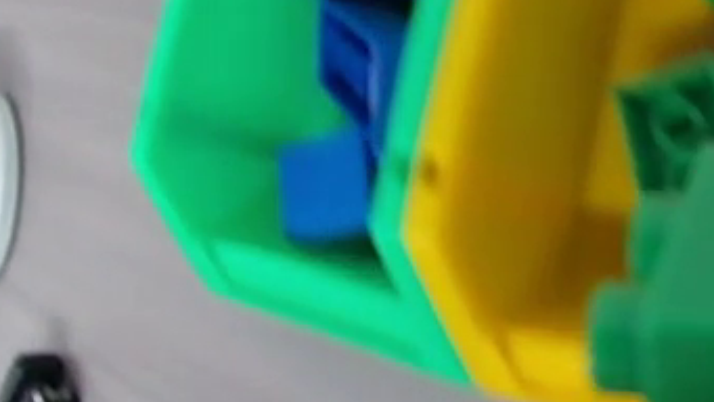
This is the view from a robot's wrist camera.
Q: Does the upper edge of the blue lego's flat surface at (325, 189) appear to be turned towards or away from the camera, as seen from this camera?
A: Away
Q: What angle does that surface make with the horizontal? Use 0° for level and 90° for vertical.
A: 0 deg
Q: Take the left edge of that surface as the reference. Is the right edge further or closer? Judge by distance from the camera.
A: Closer
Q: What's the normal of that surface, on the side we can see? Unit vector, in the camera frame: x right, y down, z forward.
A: (-0.62, -0.11, -0.78)
